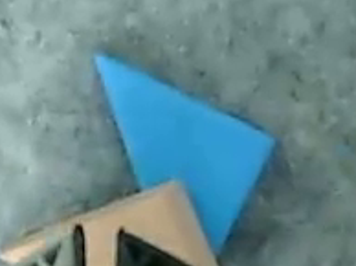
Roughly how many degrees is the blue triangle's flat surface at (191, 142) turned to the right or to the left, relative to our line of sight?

4° to the right

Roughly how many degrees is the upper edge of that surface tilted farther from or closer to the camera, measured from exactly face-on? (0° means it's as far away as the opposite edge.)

5° closer to the camera

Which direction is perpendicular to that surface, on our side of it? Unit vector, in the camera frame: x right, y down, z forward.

[0.05, 0.08, -1.00]

